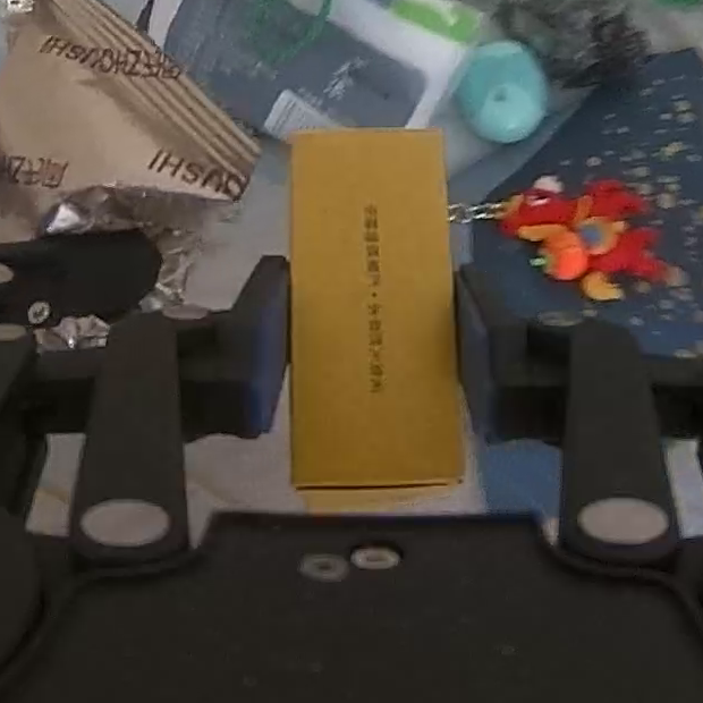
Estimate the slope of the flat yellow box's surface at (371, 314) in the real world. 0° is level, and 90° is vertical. 7 degrees
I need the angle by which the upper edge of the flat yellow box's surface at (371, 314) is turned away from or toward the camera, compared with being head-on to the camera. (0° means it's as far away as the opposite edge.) 19 degrees away from the camera
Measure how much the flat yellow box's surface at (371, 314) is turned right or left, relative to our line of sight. 2 degrees left
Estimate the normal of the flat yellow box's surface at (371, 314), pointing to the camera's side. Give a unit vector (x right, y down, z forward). [-0.05, -0.28, -0.96]
